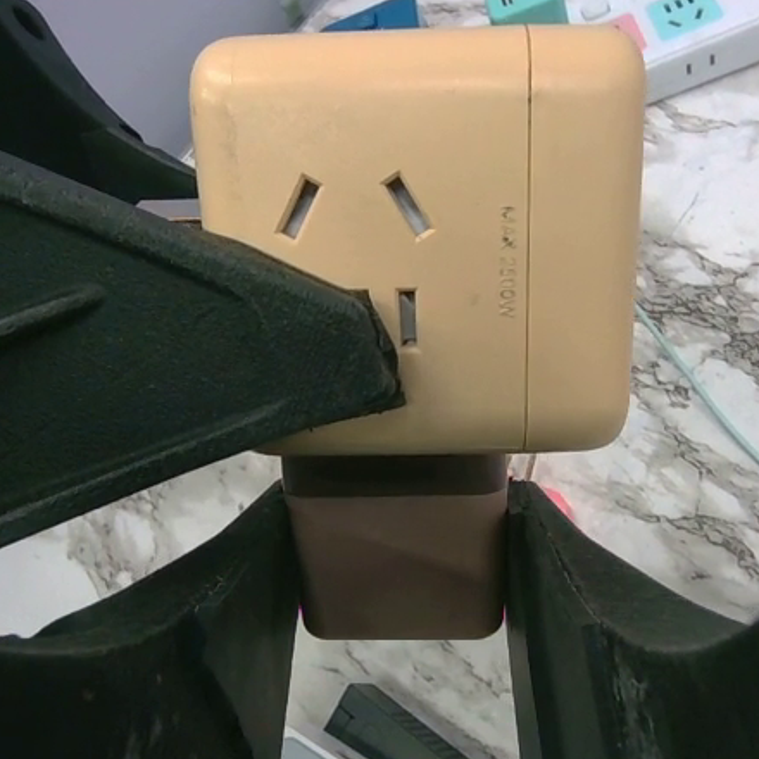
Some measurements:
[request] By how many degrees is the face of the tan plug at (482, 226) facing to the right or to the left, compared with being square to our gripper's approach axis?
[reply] 1 deg to the right
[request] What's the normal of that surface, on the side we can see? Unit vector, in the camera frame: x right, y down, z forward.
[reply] x=-0.08, y=0.23, z=-0.97
